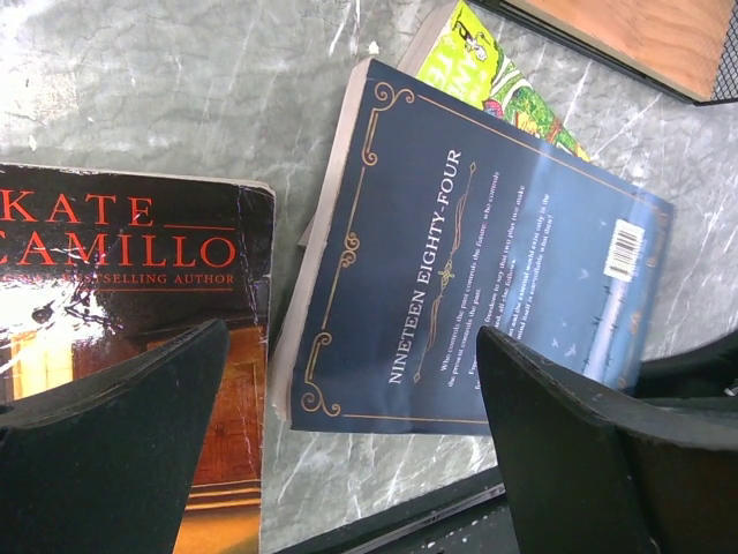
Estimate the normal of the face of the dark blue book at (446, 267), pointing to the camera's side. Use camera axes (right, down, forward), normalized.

x=0.49, y=0.16, z=-0.86

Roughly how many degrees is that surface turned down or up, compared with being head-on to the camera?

11° down

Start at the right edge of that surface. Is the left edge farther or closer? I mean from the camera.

Closer

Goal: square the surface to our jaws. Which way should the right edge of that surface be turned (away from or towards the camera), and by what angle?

Turn it 30° towards the camera

